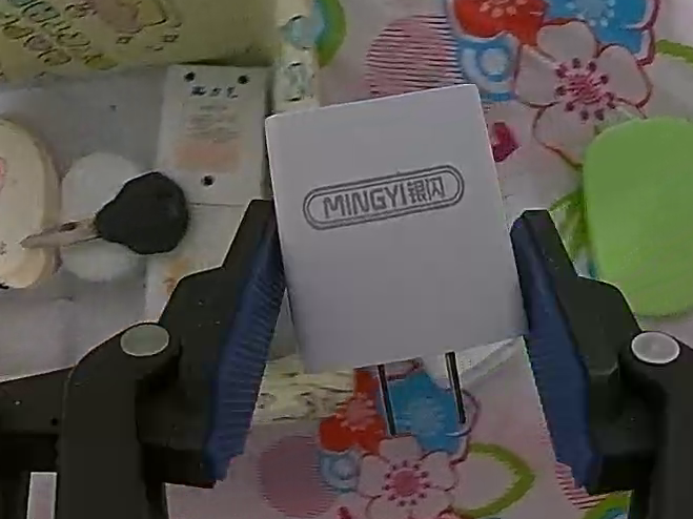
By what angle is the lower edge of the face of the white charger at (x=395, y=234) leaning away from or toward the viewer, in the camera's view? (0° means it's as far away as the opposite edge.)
3° away from the viewer
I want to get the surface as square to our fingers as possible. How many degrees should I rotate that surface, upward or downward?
turn it 28° downward
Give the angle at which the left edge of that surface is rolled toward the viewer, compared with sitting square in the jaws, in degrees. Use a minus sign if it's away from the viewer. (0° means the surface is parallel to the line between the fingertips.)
1
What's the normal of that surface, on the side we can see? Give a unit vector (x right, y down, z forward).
(-0.03, 0.09, -1.00)
